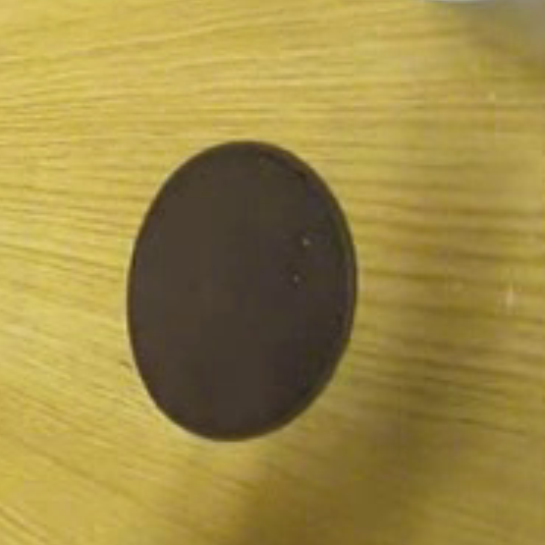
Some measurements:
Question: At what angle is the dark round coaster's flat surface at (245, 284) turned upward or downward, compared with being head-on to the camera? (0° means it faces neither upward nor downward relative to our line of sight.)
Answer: 1 deg up

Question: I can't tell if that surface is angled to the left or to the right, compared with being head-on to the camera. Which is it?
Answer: Left

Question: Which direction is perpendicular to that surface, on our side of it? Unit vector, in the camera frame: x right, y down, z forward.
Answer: x=-0.60, y=-0.02, z=-0.80

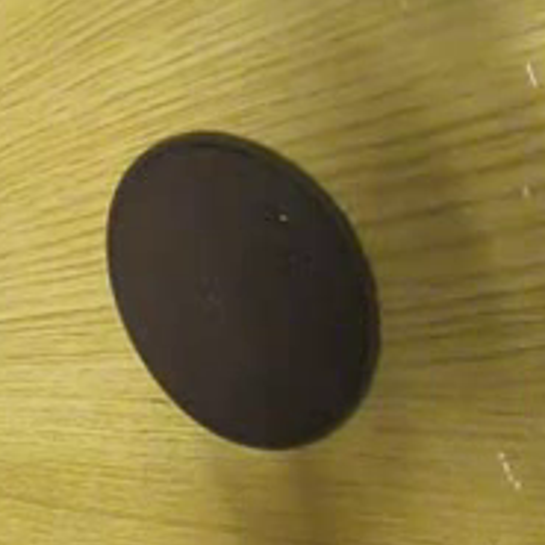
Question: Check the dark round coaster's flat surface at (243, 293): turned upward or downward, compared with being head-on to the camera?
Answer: Down

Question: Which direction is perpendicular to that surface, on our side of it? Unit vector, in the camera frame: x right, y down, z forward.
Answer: x=-0.55, y=0.29, z=-0.78

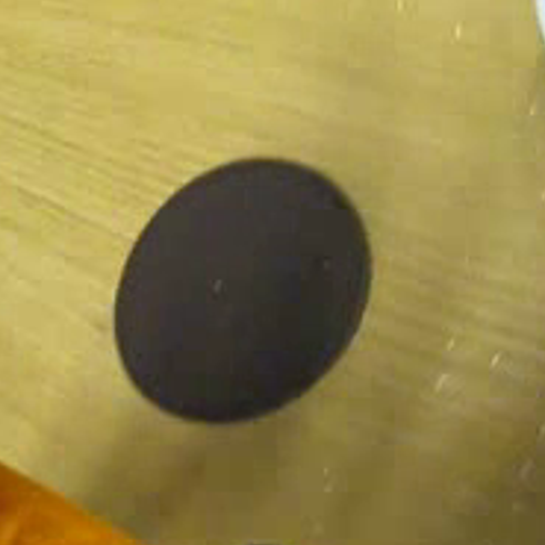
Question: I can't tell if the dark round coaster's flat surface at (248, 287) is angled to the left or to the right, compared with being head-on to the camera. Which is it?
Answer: Left

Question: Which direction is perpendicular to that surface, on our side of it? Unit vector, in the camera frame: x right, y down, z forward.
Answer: x=-0.42, y=-0.14, z=-0.90

